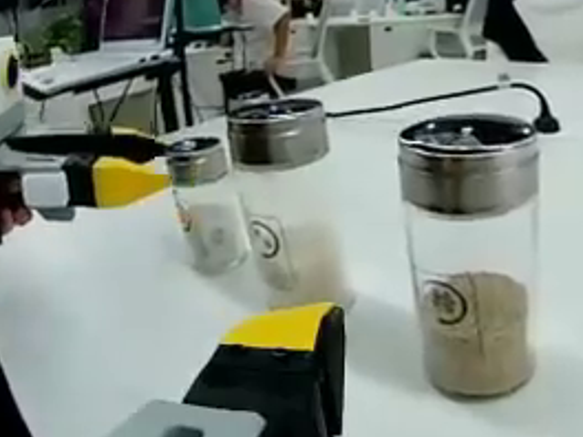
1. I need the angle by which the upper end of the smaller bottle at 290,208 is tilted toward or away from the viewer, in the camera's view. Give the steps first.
Ends: upper 270,99; lower 318,314
Axis, lower to upper (right, down, forward): [-0.20, -0.90, -0.39]
Result: Toward by 23 deg
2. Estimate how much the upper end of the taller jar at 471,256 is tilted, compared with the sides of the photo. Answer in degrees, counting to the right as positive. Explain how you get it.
Ends: upper 466,115; lower 479,396
Result: -3
